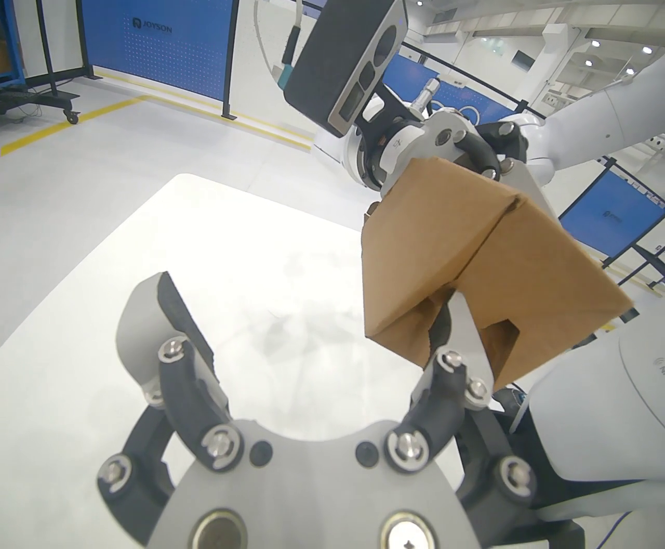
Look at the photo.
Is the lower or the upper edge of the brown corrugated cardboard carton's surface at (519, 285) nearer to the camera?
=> upper
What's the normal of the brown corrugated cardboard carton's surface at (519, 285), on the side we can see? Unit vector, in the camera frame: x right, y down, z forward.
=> (-0.18, 0.59, -0.79)
